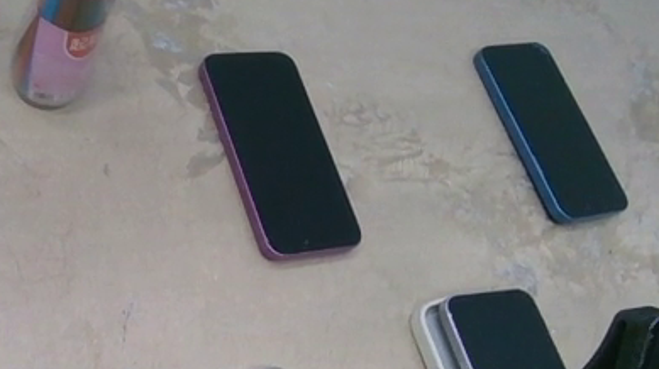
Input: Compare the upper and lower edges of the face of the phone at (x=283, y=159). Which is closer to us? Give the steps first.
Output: Normal (right, down, forward): x=0.53, y=-0.49, z=-0.70
Result: The lower edge.
